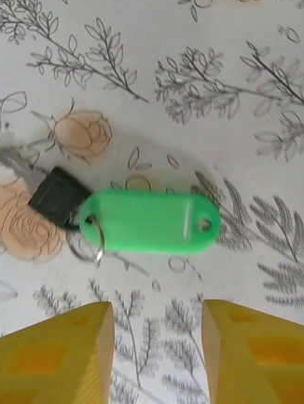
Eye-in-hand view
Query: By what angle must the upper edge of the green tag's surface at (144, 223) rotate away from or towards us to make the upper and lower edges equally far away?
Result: Turn it 16 degrees away from us.
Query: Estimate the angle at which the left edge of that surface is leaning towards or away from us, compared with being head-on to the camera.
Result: 2 degrees towards.
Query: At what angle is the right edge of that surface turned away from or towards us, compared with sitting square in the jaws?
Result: 3 degrees away.
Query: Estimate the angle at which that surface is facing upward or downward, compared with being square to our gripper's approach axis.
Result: 16 degrees up.
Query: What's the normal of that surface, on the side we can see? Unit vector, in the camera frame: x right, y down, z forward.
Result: x=0.05, y=0.22, z=-0.97
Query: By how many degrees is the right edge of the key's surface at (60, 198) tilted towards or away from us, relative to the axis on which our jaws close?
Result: 0 degrees.
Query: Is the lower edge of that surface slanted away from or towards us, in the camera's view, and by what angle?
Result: 10 degrees away.
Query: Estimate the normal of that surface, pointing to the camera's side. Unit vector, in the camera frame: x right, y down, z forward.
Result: x=0.00, y=0.19, z=-0.98
